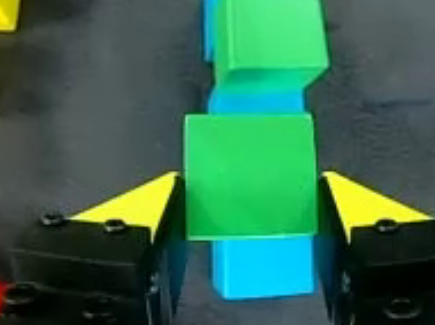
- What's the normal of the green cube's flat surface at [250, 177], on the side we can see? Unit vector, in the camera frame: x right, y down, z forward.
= [0.05, -0.12, -0.99]
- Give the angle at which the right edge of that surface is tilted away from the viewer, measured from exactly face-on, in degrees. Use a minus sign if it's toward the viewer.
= 6
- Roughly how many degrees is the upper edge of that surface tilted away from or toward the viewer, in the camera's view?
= Away from the viewer by 5 degrees.
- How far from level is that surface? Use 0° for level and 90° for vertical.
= 4 degrees.
